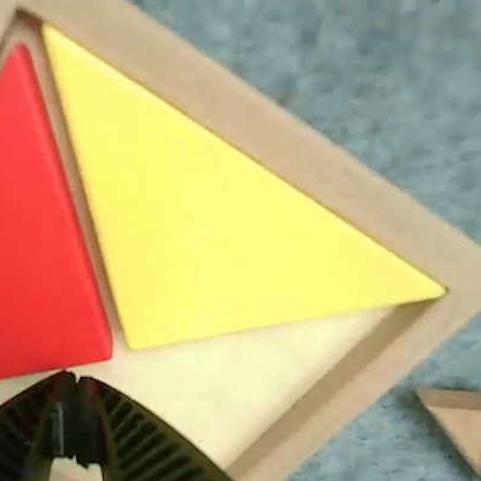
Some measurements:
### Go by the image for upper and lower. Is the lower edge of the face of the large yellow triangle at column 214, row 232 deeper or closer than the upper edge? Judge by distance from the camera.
Deeper.

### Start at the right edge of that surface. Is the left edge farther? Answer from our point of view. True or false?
False.

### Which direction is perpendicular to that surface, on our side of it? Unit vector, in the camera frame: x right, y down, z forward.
[0.18, 0.41, -0.90]

